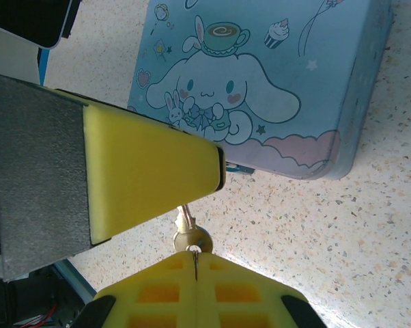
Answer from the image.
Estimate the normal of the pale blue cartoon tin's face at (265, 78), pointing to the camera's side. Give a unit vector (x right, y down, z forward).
(-0.62, -0.07, -0.78)
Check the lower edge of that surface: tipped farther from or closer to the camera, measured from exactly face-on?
closer
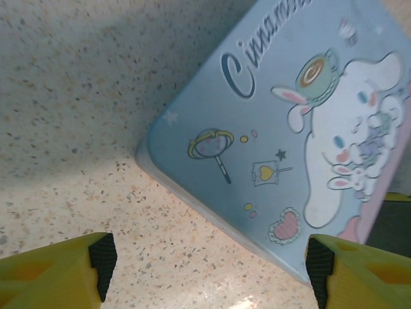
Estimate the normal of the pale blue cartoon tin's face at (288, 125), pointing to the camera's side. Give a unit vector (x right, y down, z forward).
(0.35, -0.08, -0.93)
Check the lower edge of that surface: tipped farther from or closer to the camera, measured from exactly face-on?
closer
